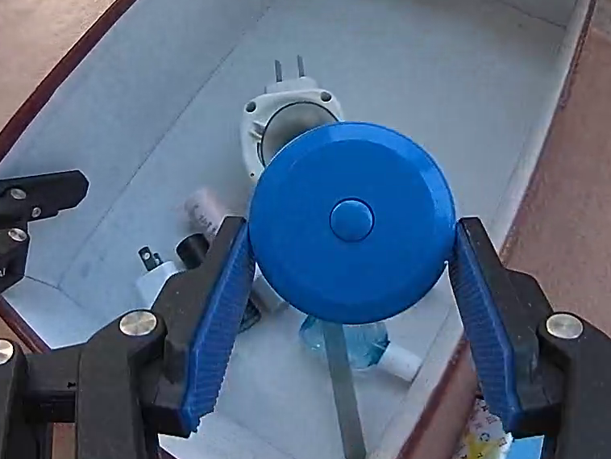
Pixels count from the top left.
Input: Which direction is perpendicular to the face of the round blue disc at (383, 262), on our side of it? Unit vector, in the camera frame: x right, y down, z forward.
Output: [-0.10, 0.00, -0.99]
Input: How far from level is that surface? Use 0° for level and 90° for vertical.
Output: 17 deg
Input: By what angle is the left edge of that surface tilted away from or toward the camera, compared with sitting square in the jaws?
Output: away from the camera by 1 deg
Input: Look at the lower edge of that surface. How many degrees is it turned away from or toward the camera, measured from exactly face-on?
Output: away from the camera by 4 deg
